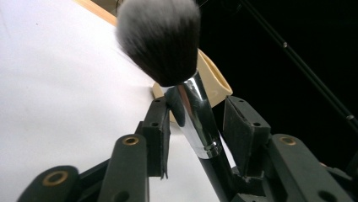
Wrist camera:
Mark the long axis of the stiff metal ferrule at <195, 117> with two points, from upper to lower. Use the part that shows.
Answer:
<178, 78> and <212, 157>
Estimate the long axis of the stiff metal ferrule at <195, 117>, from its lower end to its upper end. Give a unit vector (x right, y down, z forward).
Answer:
x=-0.39, y=-0.86, z=-0.32
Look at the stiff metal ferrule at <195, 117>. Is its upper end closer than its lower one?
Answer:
Yes
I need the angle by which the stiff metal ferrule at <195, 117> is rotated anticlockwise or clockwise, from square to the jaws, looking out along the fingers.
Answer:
23 degrees anticlockwise
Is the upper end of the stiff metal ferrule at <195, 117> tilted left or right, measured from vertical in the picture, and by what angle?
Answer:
23 degrees left
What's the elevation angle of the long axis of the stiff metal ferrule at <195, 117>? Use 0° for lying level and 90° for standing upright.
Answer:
18 degrees
